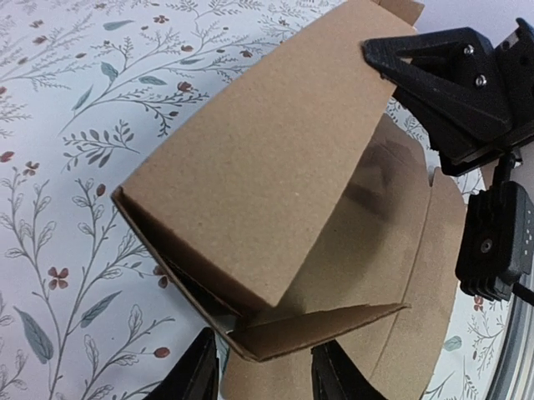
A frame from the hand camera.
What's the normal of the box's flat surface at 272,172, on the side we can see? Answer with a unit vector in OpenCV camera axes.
[0.24, -0.37, -0.90]
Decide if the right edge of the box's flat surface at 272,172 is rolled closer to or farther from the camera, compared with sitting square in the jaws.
farther
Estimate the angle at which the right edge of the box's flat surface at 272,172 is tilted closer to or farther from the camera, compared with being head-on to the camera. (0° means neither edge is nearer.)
farther by 16°
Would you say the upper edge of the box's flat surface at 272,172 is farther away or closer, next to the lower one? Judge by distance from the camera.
farther away
